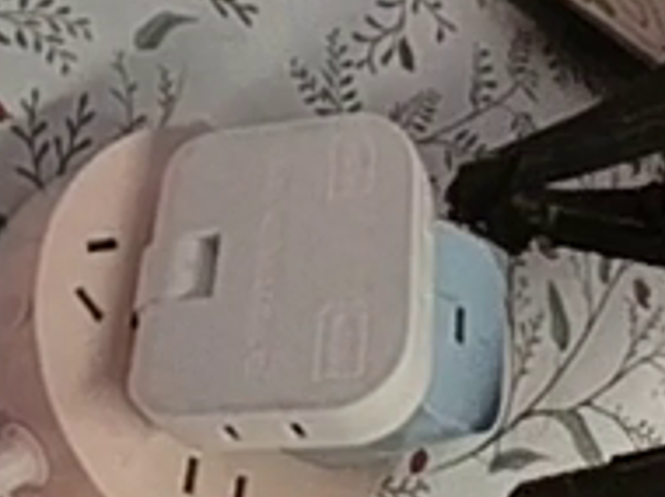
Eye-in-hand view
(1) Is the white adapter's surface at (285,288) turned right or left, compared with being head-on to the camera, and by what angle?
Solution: 17° left.
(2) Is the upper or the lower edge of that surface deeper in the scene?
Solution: Upper.
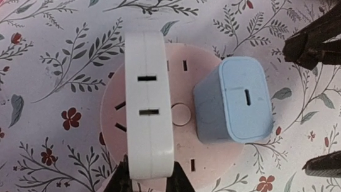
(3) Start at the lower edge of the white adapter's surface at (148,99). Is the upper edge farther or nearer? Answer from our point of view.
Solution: Farther.
